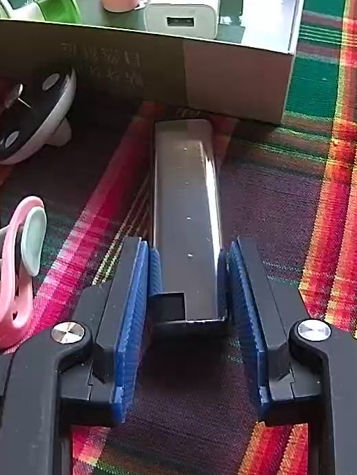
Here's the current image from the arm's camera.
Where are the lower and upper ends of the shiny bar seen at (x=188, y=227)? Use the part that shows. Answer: (x=191, y=335) and (x=184, y=119)
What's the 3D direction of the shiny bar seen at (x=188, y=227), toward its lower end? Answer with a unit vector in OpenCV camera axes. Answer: (0.01, 0.88, -0.47)
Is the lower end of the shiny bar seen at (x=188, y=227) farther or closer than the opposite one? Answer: Closer.
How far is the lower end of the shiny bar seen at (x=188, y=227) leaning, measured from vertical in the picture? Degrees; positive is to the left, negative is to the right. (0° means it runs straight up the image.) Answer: -2
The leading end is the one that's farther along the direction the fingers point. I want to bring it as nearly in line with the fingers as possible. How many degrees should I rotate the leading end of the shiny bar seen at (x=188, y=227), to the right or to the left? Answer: Turn it 1 degree right.
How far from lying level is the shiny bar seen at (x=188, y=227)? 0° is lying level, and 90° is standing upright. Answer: 2 degrees.
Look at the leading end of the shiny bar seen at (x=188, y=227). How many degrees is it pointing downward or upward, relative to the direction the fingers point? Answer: 34 degrees up.
